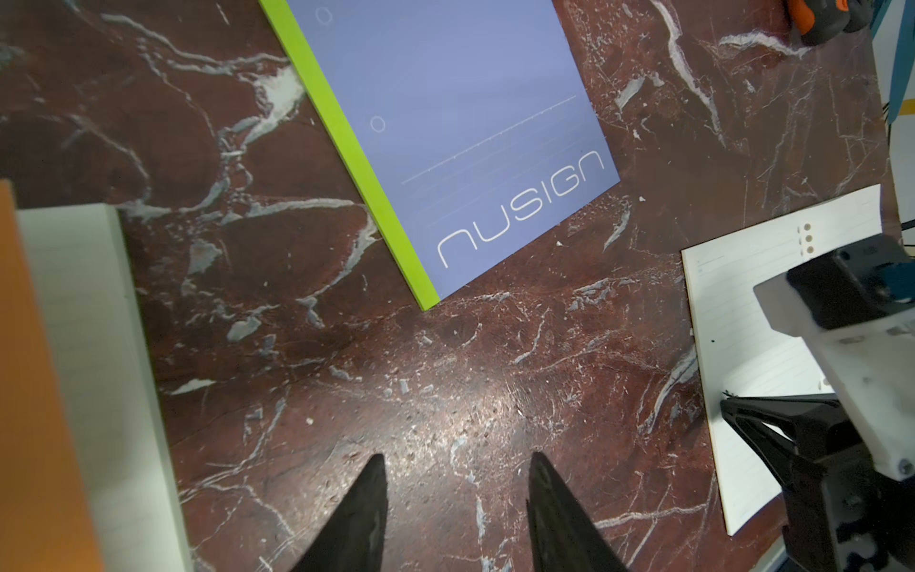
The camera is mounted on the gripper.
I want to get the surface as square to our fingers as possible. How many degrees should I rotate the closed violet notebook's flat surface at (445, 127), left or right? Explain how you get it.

Normal (right, down, forward): [0.34, -0.04, -0.94]
Fingers: [-0.01, -0.46, 0.89]
Result: Turn it left by 22°

